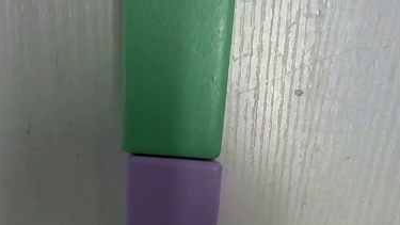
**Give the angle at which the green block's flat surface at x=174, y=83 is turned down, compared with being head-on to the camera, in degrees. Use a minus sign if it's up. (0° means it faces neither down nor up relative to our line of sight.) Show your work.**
Normal (right, down, forward): (0.04, 0.06, -1.00)
Result: 0

